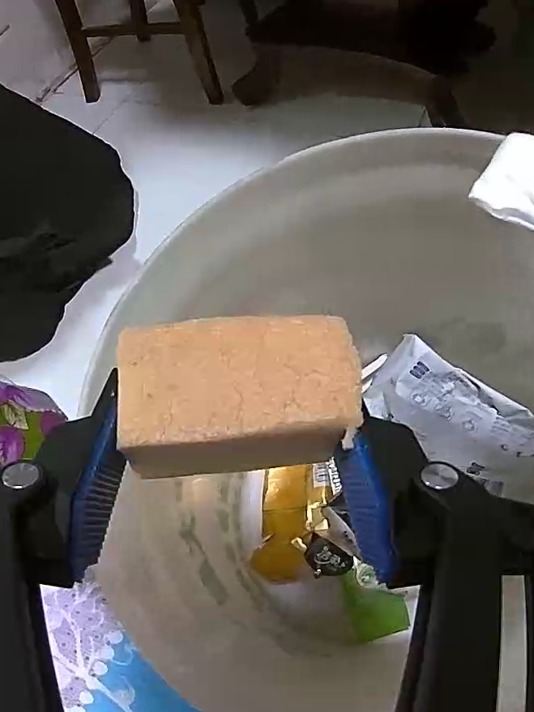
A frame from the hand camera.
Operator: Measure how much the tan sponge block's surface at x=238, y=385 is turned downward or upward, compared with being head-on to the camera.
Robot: 24 degrees up
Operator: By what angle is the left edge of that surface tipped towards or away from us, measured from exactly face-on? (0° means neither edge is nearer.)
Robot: 3 degrees away
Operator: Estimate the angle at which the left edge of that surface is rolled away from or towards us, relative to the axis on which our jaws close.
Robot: 4 degrees away
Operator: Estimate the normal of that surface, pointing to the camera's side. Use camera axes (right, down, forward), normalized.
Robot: (0.00, -0.46, -0.89)
